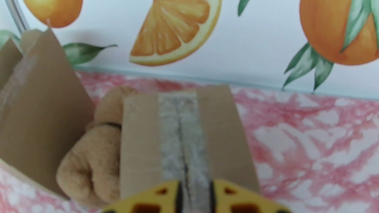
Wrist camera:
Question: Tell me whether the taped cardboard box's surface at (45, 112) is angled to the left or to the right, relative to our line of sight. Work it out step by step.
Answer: Normal (right, down, forward): [0.98, 0.05, -0.19]
Result: right

